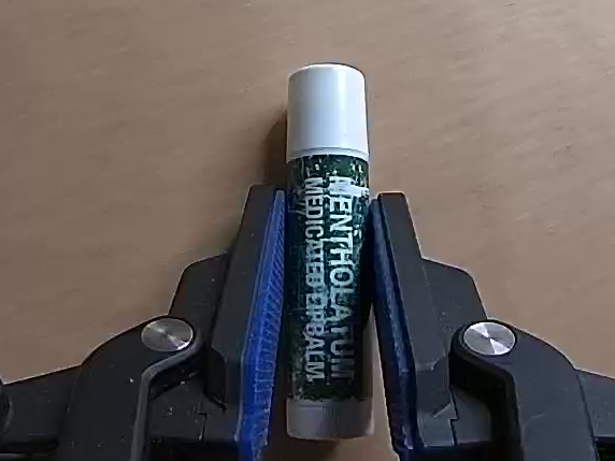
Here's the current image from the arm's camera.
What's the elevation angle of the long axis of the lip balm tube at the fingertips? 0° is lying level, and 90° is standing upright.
2°

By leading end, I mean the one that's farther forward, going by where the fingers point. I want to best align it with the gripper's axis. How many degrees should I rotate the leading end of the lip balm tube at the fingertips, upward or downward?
turn it 46° down

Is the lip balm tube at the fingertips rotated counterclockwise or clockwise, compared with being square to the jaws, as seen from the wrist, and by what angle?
1° CW

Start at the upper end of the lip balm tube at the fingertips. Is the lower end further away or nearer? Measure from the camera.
nearer

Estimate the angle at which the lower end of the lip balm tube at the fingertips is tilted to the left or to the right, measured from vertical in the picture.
0°

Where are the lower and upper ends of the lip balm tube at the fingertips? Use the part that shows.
(x=326, y=440) and (x=329, y=63)

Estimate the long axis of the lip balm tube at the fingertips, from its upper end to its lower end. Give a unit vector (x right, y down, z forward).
x=-0.02, y=0.98, z=-0.19

